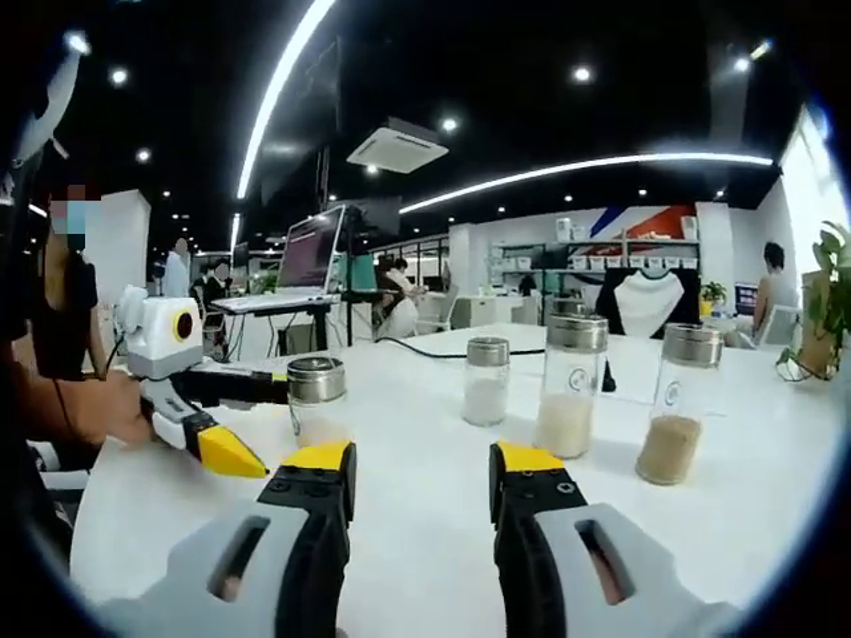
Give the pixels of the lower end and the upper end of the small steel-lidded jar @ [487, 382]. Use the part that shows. [485, 426] and [488, 337]
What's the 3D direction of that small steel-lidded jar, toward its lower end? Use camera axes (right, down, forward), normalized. [0.02, 1.00, 0.10]
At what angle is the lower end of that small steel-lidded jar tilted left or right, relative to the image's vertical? left by 2 degrees
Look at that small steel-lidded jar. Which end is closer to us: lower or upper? the upper end
